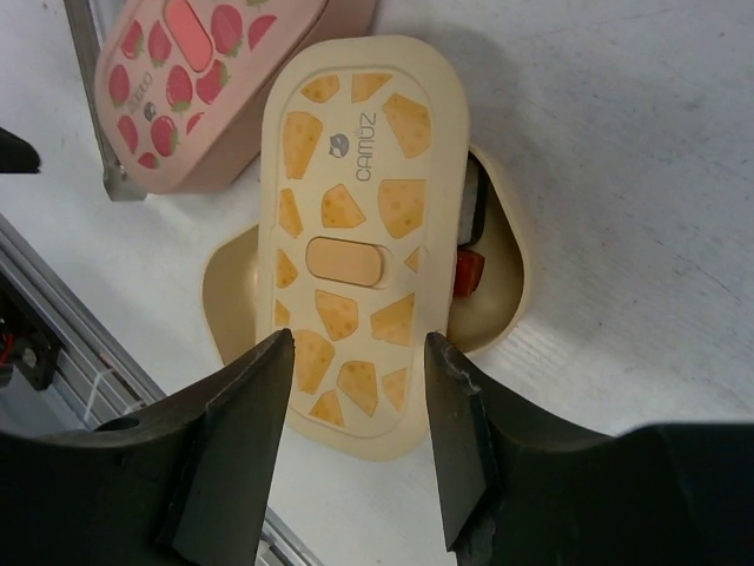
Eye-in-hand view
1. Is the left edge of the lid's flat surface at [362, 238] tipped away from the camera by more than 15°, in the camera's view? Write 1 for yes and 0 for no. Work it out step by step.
Normal (right, down, forward): x=-0.47, y=0.14, z=-0.87
Result: 1
